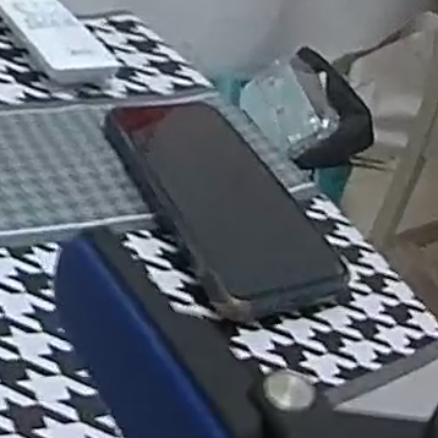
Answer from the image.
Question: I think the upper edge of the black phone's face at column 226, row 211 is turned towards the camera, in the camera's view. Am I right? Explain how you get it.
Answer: Normal (right, down, forward): [0.27, -0.78, -0.56]
Result: No.

